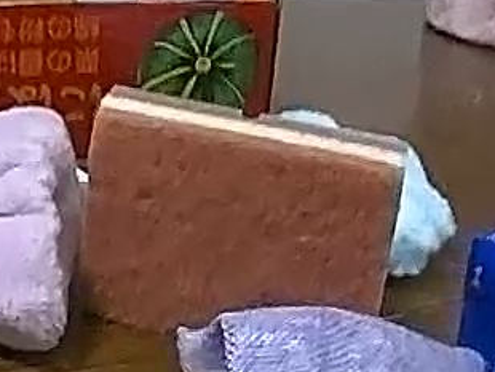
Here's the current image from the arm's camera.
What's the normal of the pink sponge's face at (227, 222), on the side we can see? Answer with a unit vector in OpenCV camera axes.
x=-0.18, y=0.33, z=-0.93

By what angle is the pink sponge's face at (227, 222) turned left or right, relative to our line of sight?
12 deg left.

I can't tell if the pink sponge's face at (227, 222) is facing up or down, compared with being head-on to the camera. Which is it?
Down.

